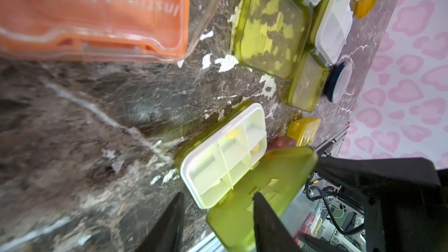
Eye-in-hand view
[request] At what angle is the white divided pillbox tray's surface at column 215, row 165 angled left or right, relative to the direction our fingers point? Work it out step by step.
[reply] Normal (right, down, forward): (0.62, 0.29, -0.73)
Fingers: (-0.03, -0.53, 0.85)
Result: right by 37 degrees
